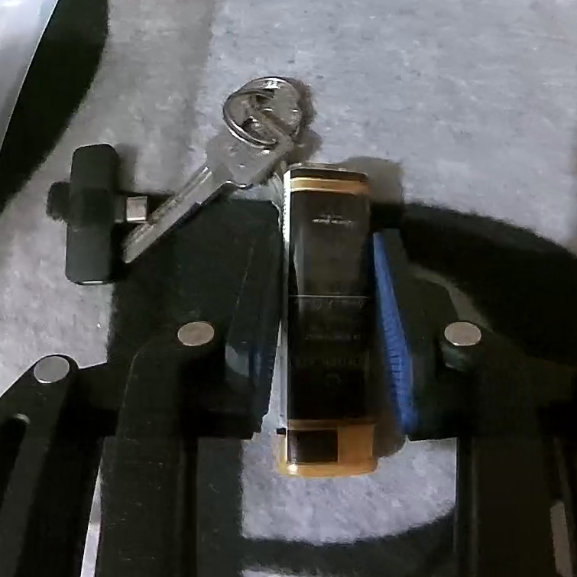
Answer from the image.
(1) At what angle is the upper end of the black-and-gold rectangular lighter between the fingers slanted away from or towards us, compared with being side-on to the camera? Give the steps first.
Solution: Ends: upper (327, 165); lower (326, 477)
Axis, lower to upper (right, down, forward): x=0.03, y=-1.00, z=0.09
Result: away from us by 1 degree
